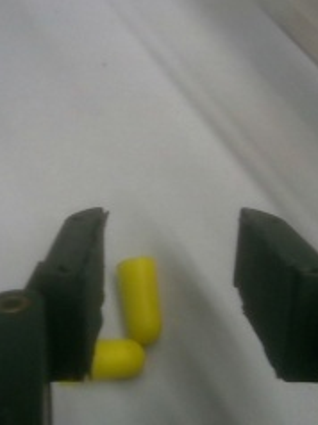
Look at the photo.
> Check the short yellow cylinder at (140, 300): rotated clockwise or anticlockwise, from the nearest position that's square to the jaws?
Anticlockwise
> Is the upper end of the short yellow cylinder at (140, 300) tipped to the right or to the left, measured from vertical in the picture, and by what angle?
Left by 7 degrees
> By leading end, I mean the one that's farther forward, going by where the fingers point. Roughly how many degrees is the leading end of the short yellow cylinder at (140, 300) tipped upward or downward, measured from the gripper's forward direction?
Up by 54 degrees
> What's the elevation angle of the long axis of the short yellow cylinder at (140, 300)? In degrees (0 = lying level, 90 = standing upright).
5 degrees
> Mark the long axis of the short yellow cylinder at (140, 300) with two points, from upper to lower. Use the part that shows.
(135, 258) and (146, 344)
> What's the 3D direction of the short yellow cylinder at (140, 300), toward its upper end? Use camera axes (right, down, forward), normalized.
x=-0.14, y=-0.94, z=0.30
